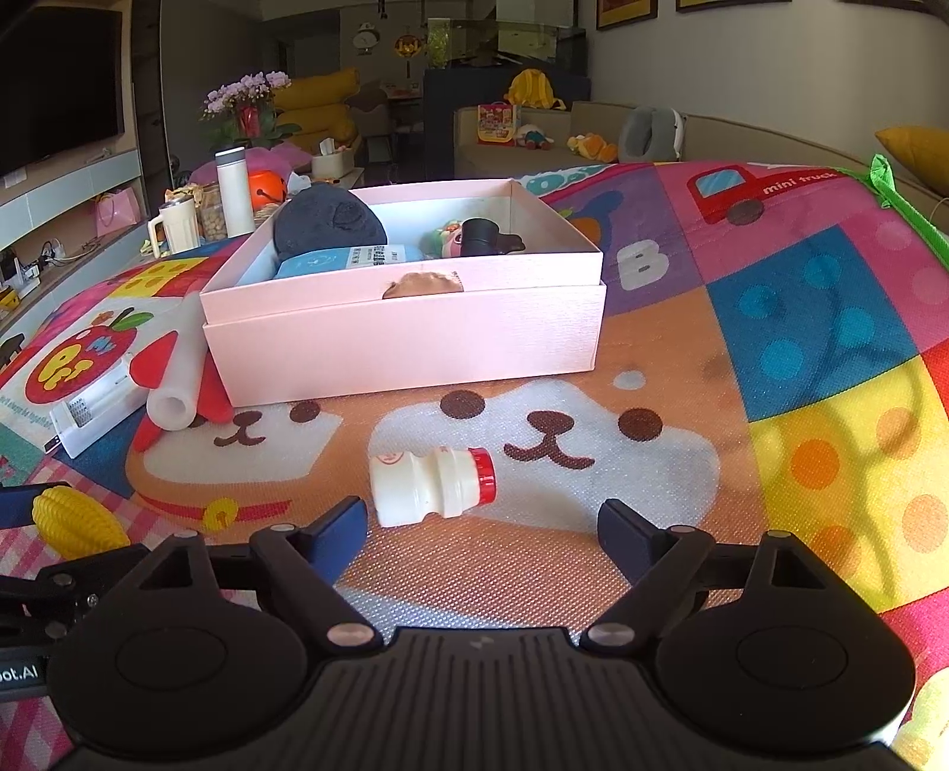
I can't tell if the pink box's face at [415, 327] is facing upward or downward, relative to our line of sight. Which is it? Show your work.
Normal (right, down, forward): (0.15, 0.57, -0.81)
Result: Downward
